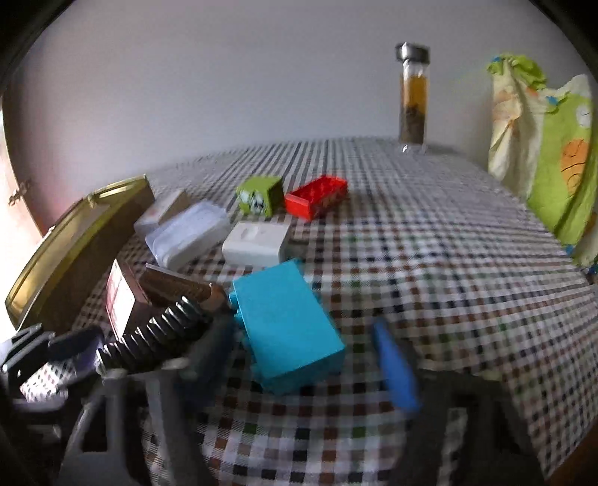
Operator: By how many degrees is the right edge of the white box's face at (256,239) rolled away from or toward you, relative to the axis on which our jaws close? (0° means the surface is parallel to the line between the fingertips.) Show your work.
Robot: Normal (right, down, forward): [-0.09, -0.74, -0.66]
Line between the fingertips: [1.00, 0.00, -0.01]
Result: toward by 5 degrees
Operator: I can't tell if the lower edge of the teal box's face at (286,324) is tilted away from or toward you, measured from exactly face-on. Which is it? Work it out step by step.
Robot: Normal (right, down, forward): [-0.11, -0.76, -0.64]
Result: toward
